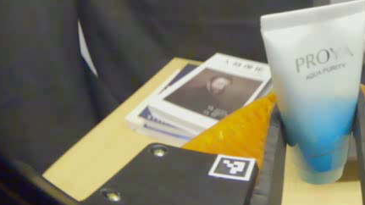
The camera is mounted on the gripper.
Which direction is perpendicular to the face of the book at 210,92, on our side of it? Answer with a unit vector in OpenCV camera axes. (-0.14, -0.74, -0.66)
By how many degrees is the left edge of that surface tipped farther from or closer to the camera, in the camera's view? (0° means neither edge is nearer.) farther from the camera by 8°
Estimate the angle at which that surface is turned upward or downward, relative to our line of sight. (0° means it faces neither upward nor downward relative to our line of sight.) upward by 50°
